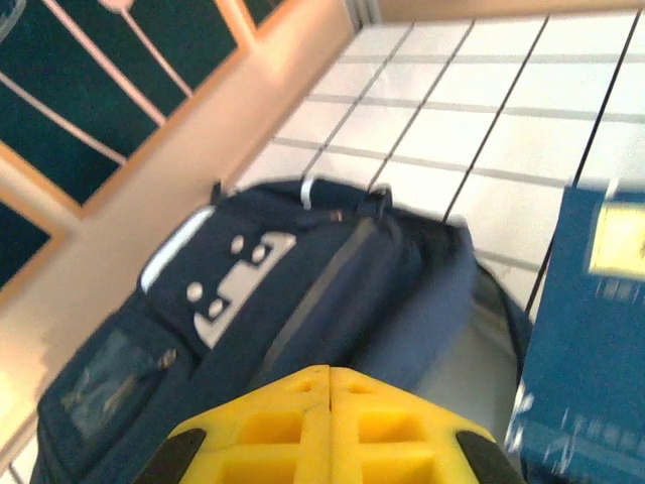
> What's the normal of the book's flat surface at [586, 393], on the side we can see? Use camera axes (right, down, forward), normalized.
[-0.45, -0.48, -0.75]
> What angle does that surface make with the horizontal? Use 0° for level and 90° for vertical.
9°
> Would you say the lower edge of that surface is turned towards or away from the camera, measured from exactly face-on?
Towards the camera
